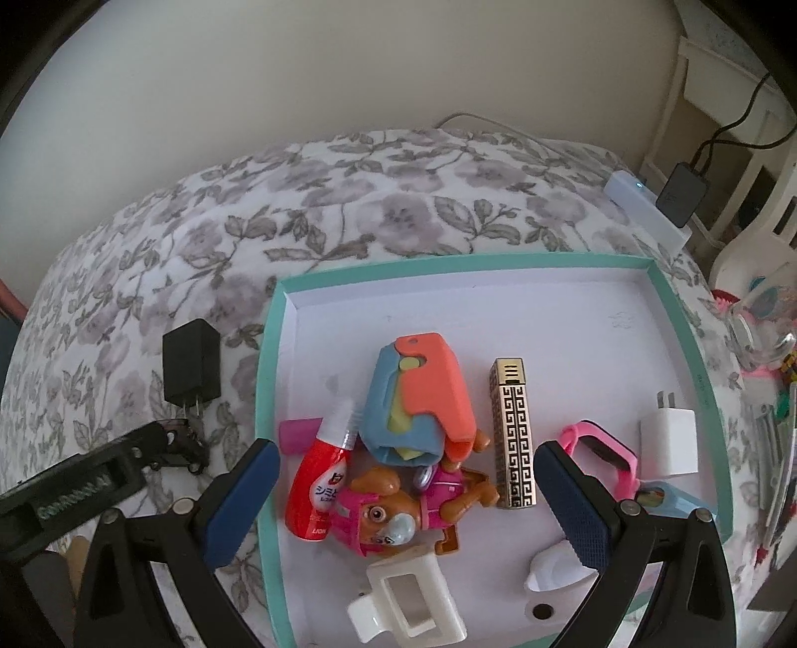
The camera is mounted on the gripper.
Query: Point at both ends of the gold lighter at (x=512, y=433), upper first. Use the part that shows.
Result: (x=503, y=357) and (x=516, y=508)
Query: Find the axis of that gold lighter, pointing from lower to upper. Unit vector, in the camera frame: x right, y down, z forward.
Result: (0.02, -0.85, 0.52)
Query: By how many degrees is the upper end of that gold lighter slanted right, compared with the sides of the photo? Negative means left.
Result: -5
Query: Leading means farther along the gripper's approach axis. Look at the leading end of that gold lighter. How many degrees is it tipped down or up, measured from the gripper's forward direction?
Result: up by 49°
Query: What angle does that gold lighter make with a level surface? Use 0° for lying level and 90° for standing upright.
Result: 0°
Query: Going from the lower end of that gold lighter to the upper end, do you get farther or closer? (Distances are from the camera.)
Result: farther
